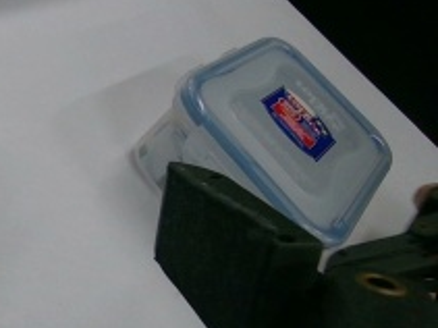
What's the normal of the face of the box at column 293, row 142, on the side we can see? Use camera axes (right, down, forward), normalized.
[0.69, -0.51, -0.51]
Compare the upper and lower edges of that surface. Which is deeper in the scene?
upper
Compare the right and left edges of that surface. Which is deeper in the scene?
right
